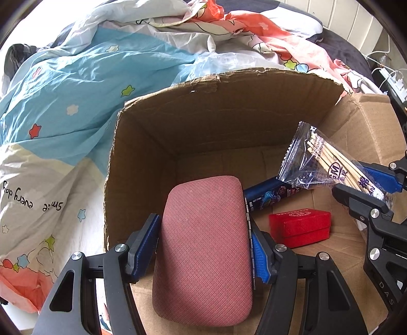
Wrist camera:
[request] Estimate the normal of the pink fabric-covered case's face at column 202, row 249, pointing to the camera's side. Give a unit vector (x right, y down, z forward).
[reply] [-0.29, -0.54, -0.79]
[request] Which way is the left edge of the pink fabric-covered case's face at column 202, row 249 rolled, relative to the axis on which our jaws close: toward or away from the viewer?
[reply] away
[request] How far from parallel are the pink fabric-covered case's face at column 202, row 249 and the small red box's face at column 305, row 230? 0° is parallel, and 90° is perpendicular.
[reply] 27°
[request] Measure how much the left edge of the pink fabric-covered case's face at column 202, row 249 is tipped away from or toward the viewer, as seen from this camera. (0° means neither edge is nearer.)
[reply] 17° away
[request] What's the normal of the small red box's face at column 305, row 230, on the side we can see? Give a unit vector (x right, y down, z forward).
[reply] [-0.13, -0.15, -0.98]
